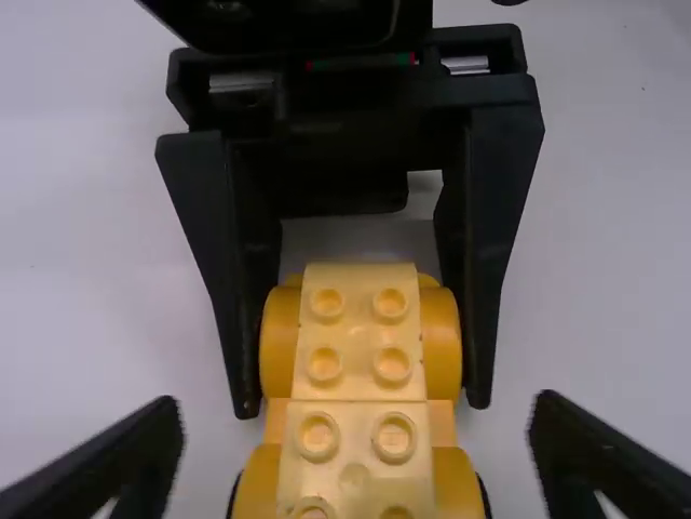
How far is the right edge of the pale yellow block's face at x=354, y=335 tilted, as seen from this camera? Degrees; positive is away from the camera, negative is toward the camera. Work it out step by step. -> Normal (right, down, forward): [-0.07, -0.56, -0.83]
Result: -3
